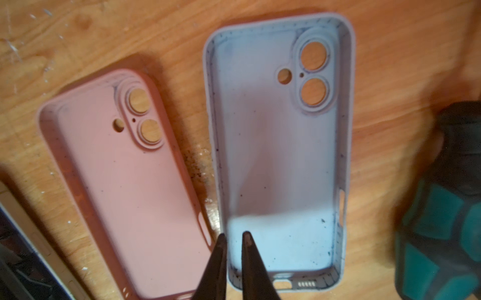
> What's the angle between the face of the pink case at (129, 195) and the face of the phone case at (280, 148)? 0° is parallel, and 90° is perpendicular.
1°.
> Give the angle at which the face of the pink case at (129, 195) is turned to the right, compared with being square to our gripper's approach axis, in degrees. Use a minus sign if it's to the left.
-4
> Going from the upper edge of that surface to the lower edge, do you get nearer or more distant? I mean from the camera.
More distant.
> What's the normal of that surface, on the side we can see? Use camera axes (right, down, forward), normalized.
[-0.02, 0.23, -0.97]
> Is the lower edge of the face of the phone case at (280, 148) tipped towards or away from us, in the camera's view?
Away.
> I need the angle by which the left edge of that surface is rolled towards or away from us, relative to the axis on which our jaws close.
Away by 3°.
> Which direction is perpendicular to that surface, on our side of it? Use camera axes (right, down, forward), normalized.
[-0.01, 0.22, -0.97]
